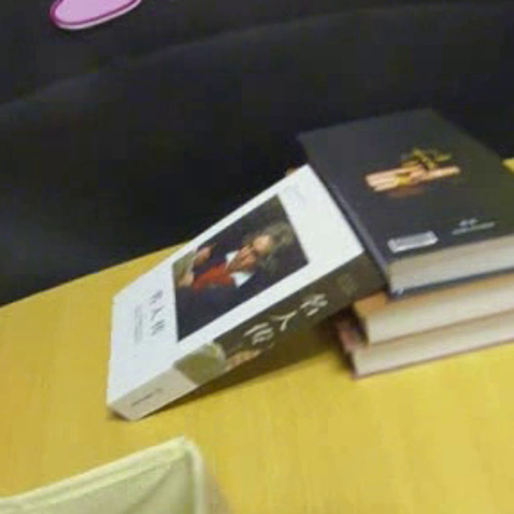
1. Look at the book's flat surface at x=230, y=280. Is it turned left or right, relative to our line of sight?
Left
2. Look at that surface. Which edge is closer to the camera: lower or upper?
Lower
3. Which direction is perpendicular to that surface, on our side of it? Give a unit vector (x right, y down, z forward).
(-0.60, -0.61, -0.51)
